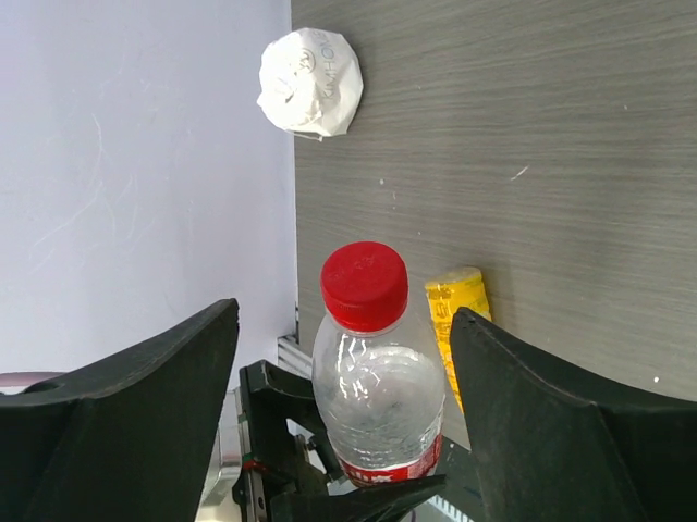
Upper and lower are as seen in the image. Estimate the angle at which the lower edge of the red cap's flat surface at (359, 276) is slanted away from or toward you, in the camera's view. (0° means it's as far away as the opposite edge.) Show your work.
Normal (right, down, forward): (-0.19, -0.55, -0.81)
Result: toward me by 32°

